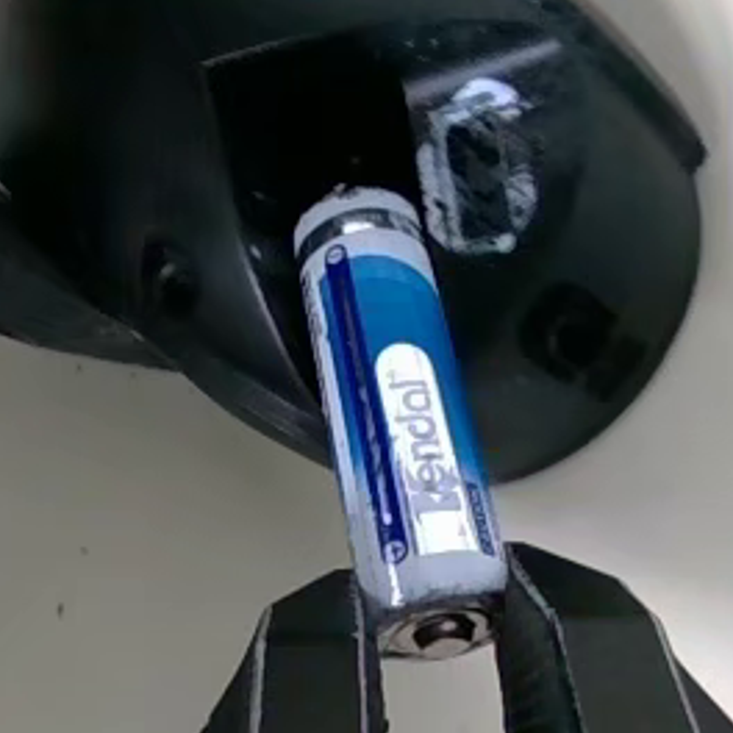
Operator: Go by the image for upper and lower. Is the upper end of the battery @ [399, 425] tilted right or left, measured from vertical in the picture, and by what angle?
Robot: 12° left
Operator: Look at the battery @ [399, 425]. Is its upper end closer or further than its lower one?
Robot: Further
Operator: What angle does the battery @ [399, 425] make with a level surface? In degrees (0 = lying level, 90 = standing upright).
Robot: 23°
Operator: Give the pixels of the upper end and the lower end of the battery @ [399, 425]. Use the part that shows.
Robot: [348, 188] and [448, 656]
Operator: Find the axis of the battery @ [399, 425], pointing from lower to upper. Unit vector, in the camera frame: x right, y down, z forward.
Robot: x=-0.16, y=-0.77, z=0.61
